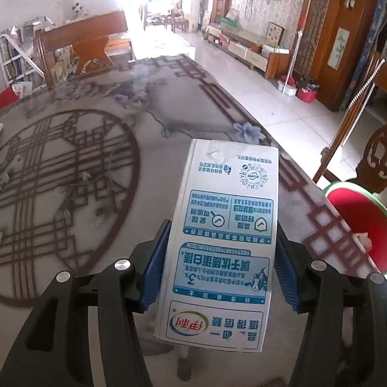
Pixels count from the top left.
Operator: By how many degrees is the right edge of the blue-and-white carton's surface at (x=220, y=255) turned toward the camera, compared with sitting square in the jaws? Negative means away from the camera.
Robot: 1
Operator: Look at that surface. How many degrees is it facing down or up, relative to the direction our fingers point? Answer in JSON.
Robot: {"direction": "up", "degrees": 42}
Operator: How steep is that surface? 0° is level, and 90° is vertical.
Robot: 15 deg
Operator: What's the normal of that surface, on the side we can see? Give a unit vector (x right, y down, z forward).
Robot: x=-0.12, y=-0.37, z=-0.92
